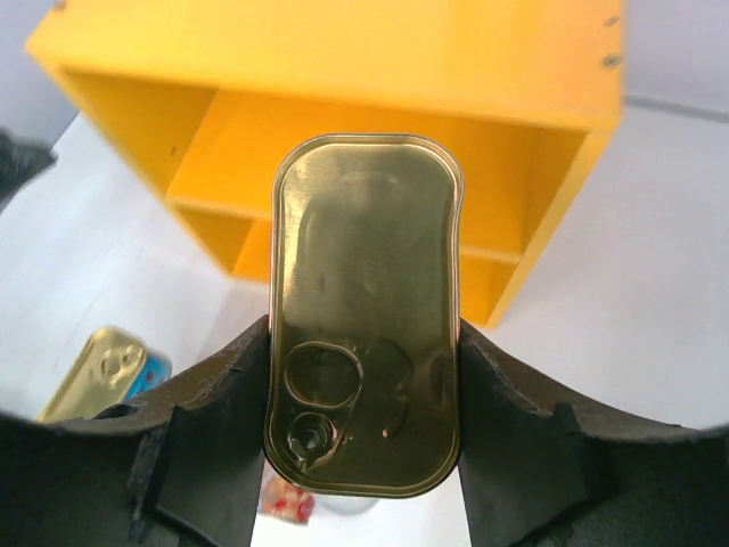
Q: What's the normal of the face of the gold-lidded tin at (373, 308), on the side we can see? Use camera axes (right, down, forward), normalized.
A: (-0.09, -0.13, -0.99)
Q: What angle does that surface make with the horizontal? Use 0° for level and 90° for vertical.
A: 17 deg
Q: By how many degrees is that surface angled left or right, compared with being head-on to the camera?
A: 4 deg left
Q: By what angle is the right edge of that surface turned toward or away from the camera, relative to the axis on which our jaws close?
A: 6 deg toward the camera
